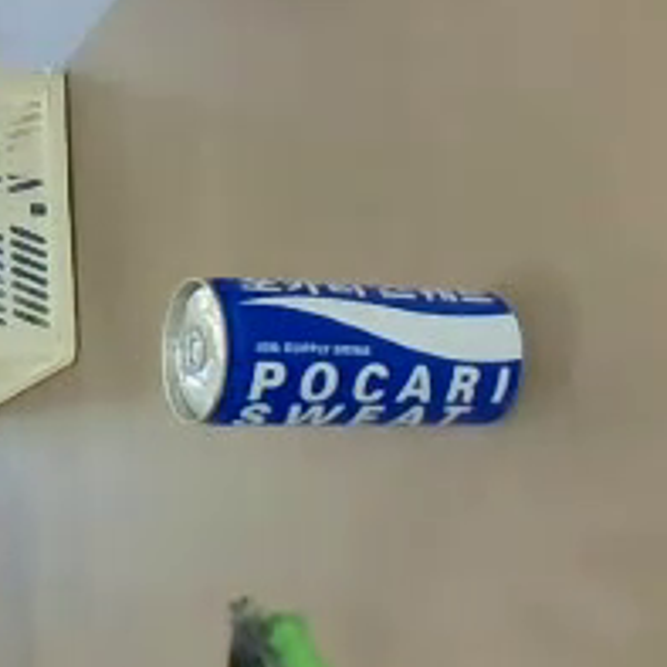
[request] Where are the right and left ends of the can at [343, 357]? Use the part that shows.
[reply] [523, 363] and [163, 352]
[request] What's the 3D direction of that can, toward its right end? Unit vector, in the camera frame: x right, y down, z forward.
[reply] x=0.88, y=0.03, z=0.48
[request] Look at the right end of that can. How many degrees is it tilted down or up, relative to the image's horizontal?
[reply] down by 2°
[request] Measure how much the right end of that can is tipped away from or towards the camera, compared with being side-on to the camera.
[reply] away by 30°
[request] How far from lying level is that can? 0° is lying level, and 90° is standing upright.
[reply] 87°
